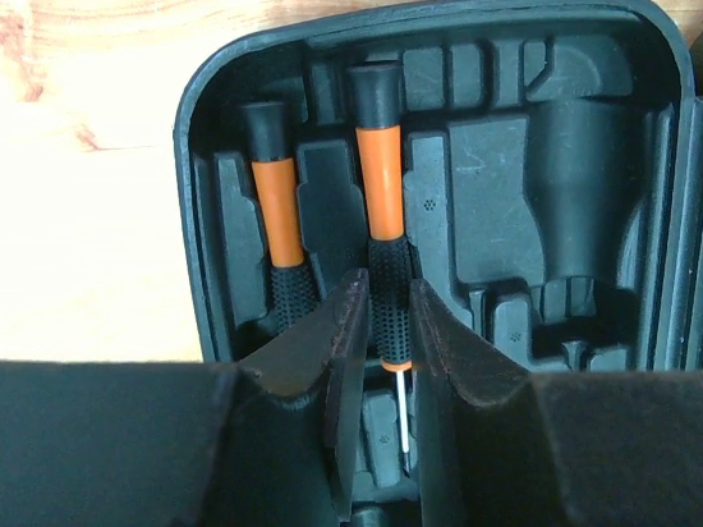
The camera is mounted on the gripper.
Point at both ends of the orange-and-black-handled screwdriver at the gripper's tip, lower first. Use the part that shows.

<404, 470> and <374, 62>

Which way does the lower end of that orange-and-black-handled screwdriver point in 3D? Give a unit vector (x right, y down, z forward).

(0.10, 0.88, 0.46)

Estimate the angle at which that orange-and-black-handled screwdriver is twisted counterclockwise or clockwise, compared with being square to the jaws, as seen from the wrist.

5 degrees CCW

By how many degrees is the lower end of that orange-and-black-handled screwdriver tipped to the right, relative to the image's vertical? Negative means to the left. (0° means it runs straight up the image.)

4

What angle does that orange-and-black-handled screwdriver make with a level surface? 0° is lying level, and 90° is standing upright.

5 degrees

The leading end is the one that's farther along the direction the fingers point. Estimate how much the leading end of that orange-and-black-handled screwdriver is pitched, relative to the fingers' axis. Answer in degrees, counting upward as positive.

64

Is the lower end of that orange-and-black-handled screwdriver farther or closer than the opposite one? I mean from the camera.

farther

